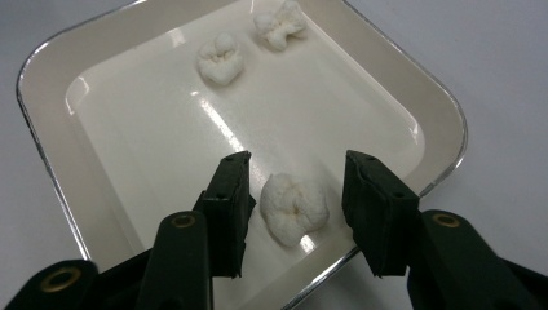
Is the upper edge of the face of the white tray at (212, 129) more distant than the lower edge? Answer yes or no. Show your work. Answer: Normal (right, down, forward): [0.03, -0.43, -0.90]
Result: Yes.
